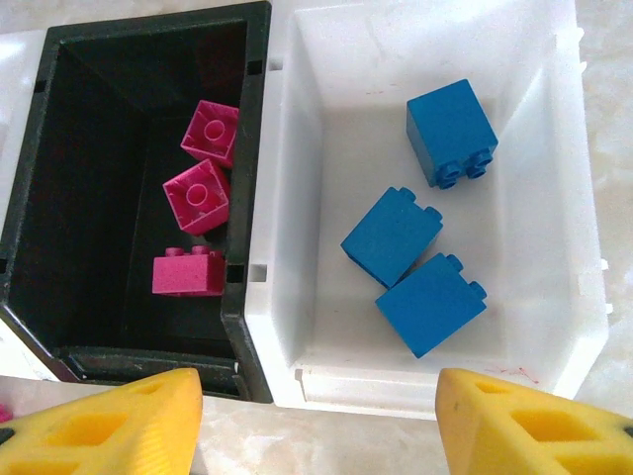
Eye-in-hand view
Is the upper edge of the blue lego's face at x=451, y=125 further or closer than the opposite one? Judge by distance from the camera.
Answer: Further
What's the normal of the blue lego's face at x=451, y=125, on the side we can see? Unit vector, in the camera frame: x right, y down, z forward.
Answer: (-0.19, -0.20, -0.96)
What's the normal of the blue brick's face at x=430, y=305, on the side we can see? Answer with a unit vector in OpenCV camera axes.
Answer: (-0.18, -0.21, -0.96)
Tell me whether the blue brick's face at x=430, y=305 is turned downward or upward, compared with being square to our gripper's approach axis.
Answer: Up
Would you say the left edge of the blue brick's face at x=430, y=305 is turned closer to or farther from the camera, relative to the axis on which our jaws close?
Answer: Farther
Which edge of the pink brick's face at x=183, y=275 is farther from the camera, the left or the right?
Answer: Left
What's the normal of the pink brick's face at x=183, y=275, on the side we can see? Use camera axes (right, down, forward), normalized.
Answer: (-0.20, -0.19, -0.96)
